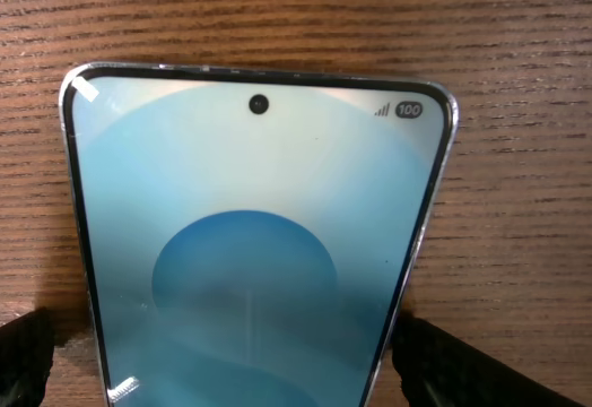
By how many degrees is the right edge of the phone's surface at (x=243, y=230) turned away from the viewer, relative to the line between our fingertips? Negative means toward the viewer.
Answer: 1
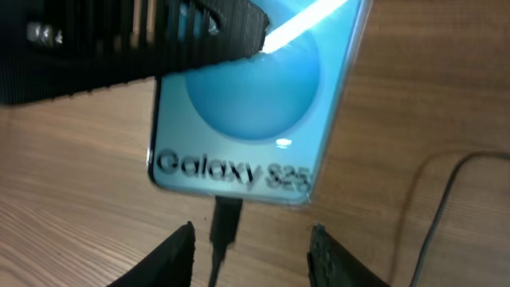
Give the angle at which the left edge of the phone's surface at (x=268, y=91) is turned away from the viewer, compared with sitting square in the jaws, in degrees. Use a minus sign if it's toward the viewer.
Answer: -3
